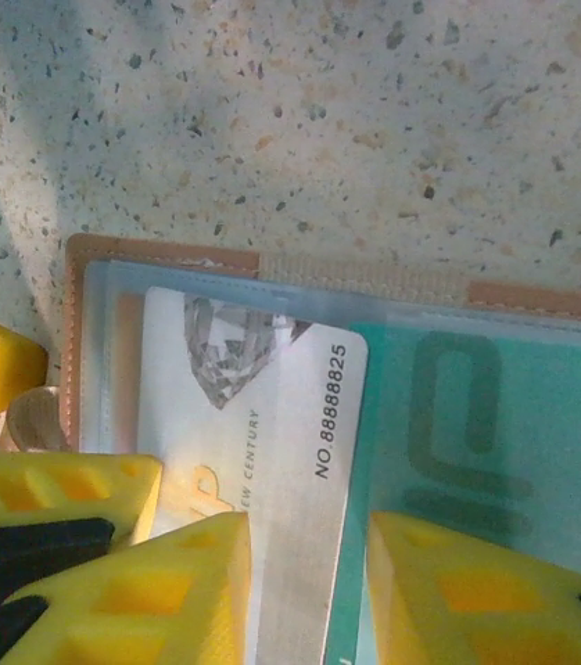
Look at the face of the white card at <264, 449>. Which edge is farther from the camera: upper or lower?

Lower.

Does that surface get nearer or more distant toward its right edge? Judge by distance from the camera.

Nearer.

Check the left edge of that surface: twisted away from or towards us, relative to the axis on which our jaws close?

Away.

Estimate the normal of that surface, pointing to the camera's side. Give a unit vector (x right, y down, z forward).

[-0.53, 0.07, -0.84]

